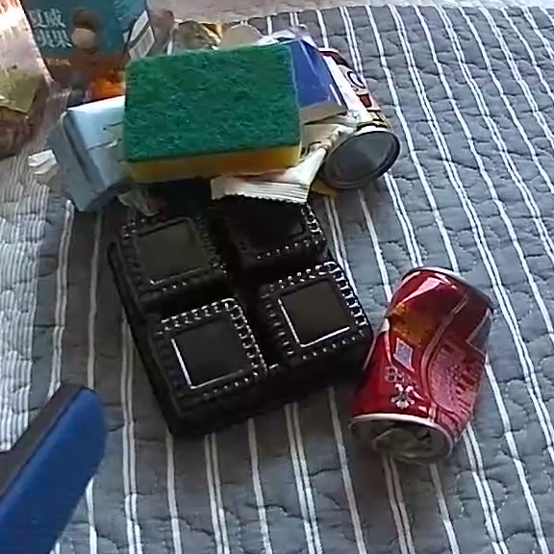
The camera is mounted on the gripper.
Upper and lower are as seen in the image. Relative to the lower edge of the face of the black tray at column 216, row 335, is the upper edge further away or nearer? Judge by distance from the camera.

further away

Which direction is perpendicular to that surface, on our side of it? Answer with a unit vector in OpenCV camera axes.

x=0.06, y=-0.39, z=-0.92

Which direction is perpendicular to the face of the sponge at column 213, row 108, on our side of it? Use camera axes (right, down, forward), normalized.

x=-0.02, y=-0.24, z=-0.97

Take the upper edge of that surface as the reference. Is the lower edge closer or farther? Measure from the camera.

closer

